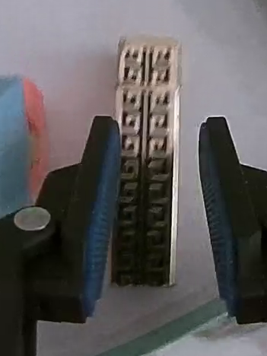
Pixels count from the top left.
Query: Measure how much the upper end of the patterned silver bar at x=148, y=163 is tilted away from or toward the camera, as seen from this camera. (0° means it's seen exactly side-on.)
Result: Away by 2°.
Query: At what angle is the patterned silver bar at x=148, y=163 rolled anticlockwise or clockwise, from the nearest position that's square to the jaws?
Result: Clockwise by 2°.
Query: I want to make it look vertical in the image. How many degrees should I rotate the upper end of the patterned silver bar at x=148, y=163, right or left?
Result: Turn it left by 2°.
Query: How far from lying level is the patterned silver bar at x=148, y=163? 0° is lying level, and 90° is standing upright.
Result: 2°.
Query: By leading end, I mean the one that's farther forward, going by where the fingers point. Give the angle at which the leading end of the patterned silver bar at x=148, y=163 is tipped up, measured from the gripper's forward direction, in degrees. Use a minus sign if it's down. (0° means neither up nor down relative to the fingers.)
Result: 54
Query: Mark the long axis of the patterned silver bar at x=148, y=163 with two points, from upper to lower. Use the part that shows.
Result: x=151, y=37 and x=144, y=287
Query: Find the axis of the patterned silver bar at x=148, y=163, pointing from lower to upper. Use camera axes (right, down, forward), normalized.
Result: [0.03, -1.00, 0.00]
